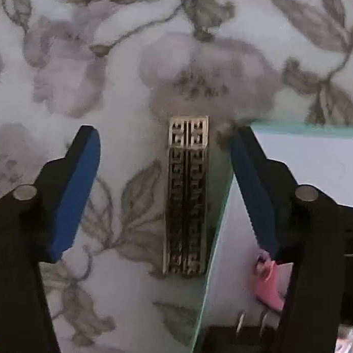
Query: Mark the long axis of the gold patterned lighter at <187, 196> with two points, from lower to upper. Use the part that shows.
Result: <185, 275> and <187, 116>
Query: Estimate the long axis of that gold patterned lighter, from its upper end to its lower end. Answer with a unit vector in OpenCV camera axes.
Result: (-0.01, 1.00, 0.05)
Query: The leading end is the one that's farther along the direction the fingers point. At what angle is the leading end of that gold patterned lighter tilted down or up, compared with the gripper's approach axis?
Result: 55 deg up
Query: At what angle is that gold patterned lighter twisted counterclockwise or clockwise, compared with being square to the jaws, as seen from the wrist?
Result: 1 deg clockwise
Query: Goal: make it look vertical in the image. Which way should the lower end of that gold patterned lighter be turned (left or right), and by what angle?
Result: Turn it 1 deg right
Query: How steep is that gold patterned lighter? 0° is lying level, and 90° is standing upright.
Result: 1 deg
